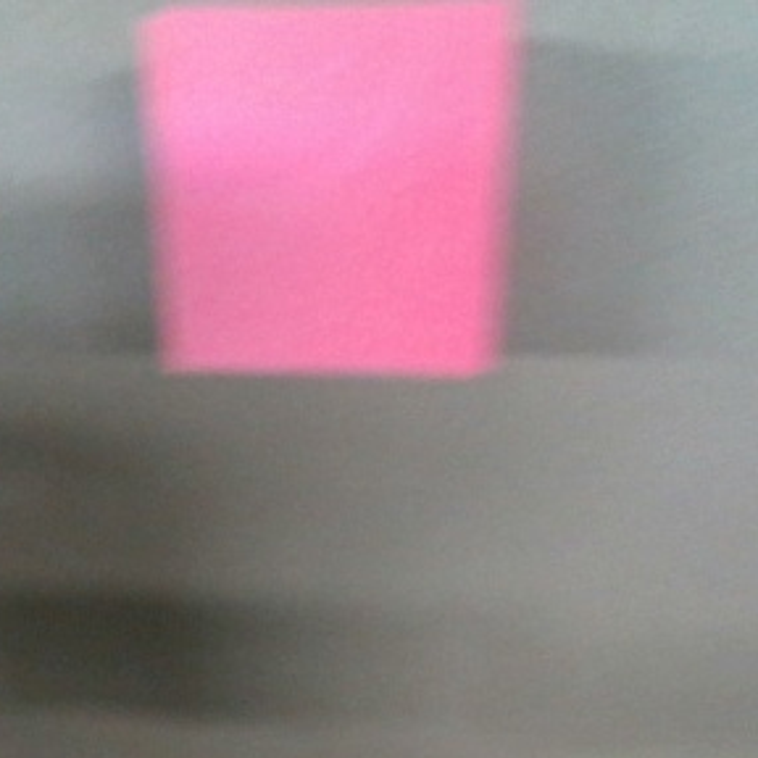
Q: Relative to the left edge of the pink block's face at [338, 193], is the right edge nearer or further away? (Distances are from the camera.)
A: Nearer.
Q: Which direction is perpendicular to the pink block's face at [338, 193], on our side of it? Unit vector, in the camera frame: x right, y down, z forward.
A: [-0.12, 0.20, -0.97]
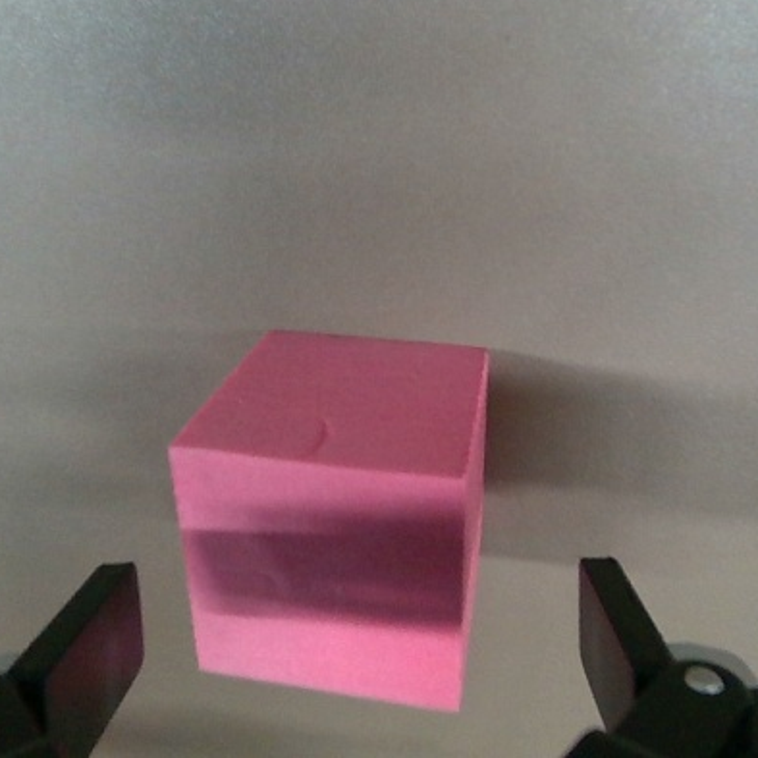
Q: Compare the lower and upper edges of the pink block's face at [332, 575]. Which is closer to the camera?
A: The upper edge.
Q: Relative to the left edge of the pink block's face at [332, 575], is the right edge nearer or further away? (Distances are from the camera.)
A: Nearer.
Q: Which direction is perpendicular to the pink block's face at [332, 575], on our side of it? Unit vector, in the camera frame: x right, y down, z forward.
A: [-0.22, 0.43, -0.88]
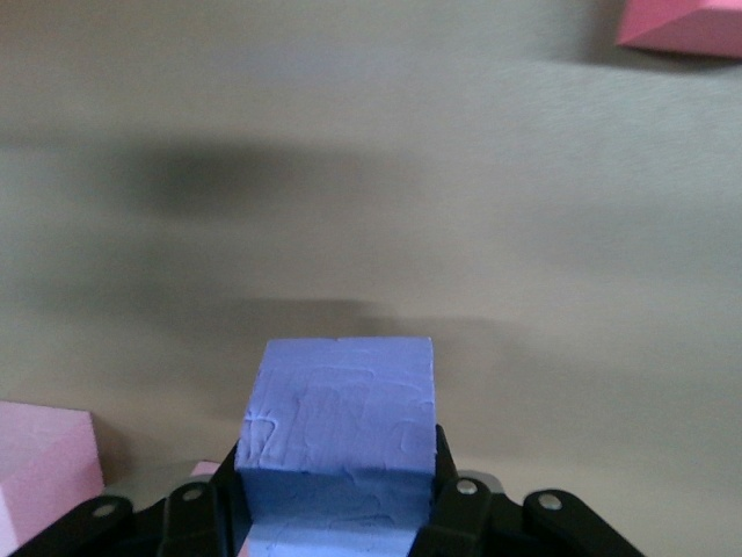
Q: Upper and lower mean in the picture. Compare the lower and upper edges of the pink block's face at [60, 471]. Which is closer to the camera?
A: The upper edge.
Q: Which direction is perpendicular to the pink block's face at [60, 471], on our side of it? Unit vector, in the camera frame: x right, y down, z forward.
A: [0.99, 0.10, -0.09]
